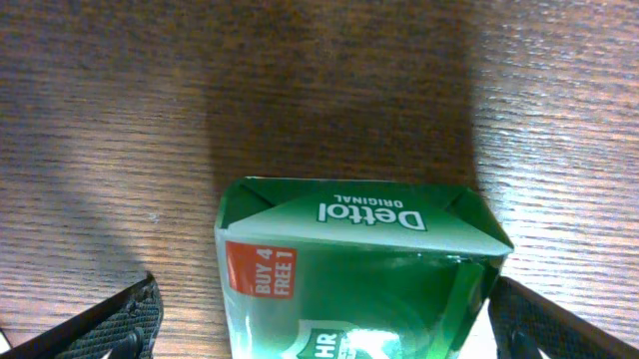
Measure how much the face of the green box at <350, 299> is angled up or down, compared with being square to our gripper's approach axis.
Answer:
Up by 1°
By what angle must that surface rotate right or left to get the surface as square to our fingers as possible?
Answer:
Turn it left by 1°
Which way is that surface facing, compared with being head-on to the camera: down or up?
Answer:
Down
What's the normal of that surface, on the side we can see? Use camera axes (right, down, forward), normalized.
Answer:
x=0.02, y=0.41, z=-0.91
